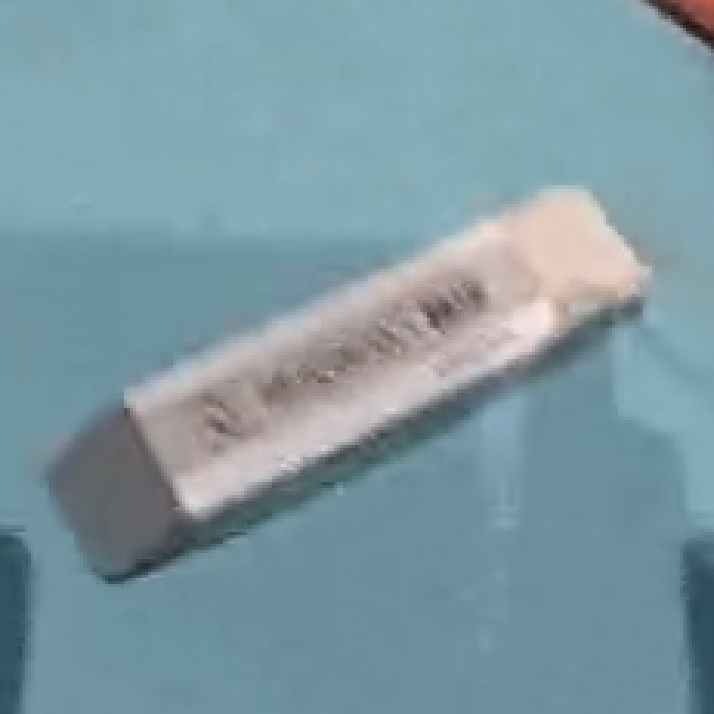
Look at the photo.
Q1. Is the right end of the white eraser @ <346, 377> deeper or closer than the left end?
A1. Deeper

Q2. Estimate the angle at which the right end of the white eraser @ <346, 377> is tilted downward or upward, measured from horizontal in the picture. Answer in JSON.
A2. {"direction": "up", "degrees": 27}

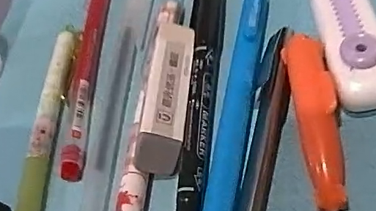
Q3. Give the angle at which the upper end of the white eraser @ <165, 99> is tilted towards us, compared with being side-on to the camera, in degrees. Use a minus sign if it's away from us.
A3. -34

